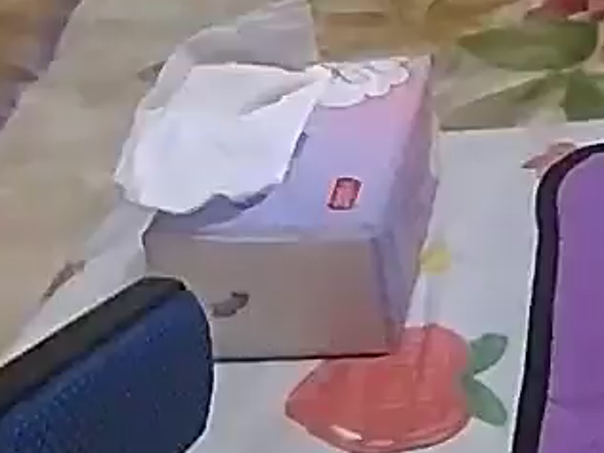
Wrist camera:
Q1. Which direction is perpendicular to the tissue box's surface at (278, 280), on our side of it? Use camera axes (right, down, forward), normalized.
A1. [-0.21, 0.46, -0.86]

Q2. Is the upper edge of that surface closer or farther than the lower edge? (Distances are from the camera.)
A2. closer

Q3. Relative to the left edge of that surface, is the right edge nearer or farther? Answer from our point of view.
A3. nearer

